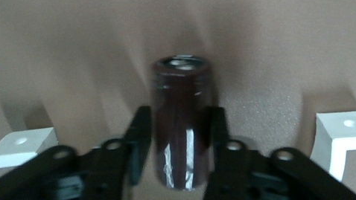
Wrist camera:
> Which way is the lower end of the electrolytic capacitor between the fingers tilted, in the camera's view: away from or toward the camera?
away from the camera
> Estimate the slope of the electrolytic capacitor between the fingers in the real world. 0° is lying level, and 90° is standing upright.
6°
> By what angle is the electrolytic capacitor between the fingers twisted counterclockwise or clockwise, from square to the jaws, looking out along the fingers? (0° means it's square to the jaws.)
clockwise by 2°
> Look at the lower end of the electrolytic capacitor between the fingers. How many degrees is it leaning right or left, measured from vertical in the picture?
left by 1°
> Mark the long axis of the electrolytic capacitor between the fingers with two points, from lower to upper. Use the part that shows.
(181, 190) and (183, 56)
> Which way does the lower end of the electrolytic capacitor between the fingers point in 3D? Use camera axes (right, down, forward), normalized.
[-0.01, 0.93, 0.36]
